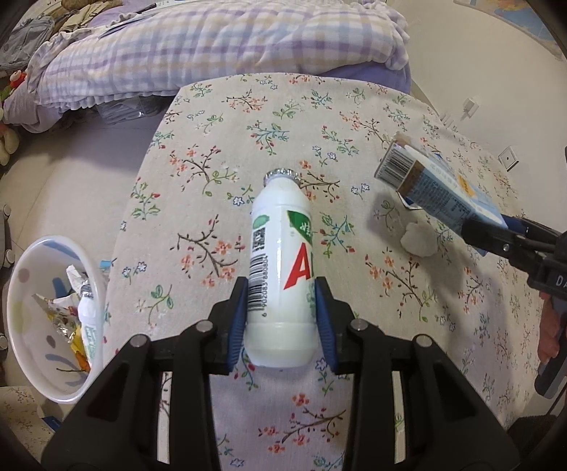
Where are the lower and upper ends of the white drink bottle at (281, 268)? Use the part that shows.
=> (280, 367) and (283, 168)
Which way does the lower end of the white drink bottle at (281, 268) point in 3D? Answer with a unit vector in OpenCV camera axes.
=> [-0.01, 0.91, -0.42]
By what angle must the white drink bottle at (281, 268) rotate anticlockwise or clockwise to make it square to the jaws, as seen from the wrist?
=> Turn it anticlockwise by 1 deg
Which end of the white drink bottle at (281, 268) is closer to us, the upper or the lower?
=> Lower
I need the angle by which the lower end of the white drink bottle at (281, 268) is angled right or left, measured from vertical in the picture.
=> Left by 1 deg
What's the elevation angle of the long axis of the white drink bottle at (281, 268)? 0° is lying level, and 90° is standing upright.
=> 0 deg
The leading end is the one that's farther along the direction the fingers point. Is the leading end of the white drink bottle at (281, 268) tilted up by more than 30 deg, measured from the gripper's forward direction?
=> Yes
